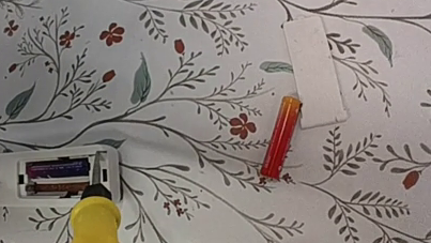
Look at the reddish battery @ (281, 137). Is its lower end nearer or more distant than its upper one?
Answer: Nearer.
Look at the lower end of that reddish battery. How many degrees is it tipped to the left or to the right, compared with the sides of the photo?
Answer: Left by 17°.
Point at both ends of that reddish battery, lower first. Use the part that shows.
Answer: (268, 177) and (293, 97)
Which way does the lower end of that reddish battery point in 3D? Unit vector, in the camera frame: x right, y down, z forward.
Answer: [-0.32, 0.94, -0.14]
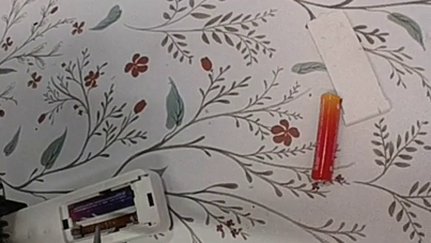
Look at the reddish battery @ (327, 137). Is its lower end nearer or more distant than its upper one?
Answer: Nearer.
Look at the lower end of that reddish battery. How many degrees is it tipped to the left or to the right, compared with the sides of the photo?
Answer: Left by 7°.
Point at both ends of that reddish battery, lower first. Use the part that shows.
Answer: (320, 181) and (331, 92)
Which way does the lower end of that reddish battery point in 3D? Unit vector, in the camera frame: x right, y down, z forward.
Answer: [-0.18, 0.96, -0.22]
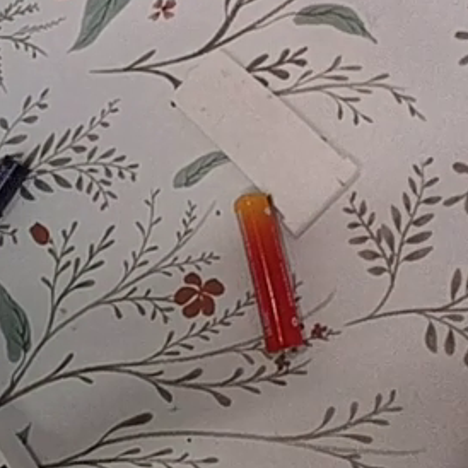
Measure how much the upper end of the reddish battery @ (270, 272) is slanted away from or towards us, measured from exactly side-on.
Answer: Away by 15°.
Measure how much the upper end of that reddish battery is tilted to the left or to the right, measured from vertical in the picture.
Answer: Left by 12°.
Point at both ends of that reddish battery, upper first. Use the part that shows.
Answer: (251, 193) and (285, 352)
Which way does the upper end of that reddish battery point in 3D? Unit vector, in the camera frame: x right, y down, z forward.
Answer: [-0.21, -0.92, 0.32]
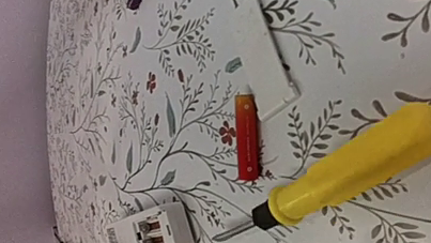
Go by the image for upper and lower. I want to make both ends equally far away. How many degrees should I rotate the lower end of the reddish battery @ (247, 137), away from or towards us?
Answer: Turn it towards us by 4°.
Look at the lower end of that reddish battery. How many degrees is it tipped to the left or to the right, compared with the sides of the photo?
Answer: Right by 3°.
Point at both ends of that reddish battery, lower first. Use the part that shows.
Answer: (249, 180) and (245, 94)
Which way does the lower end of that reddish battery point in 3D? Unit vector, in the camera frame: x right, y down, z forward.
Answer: [0.04, 1.00, 0.02]
